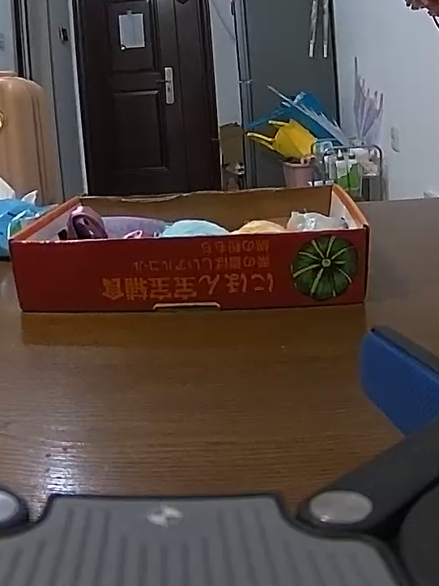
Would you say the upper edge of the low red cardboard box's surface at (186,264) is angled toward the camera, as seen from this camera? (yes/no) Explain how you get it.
Normal (right, down, forward): [-0.06, 0.36, -0.93]
Result: Yes.
